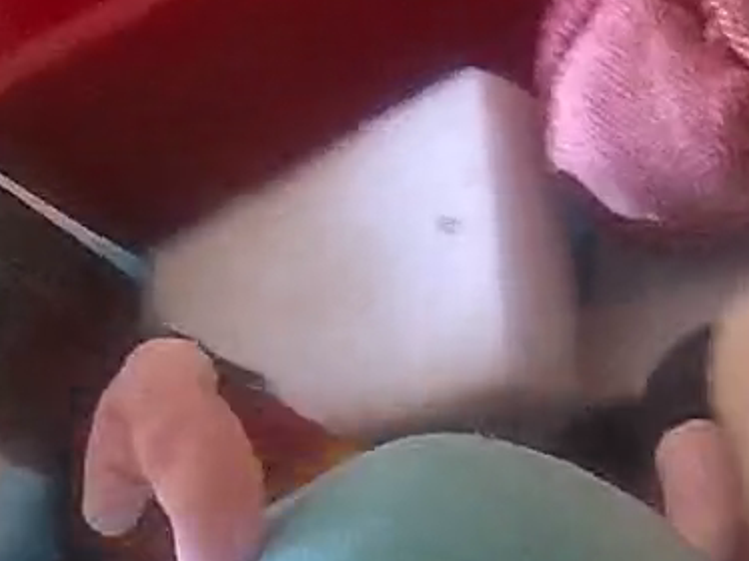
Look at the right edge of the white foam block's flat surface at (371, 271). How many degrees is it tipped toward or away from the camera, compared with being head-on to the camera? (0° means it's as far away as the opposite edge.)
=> toward by 44 degrees
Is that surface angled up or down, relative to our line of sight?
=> up
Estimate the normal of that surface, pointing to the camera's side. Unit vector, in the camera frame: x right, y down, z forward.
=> [-0.67, -0.24, -0.70]
